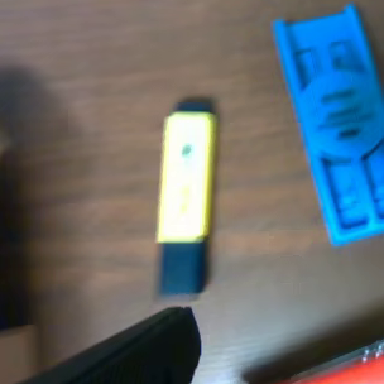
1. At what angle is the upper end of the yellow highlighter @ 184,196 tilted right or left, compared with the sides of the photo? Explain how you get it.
Ends: upper 189,99; lower 180,294
Result: 3° right.
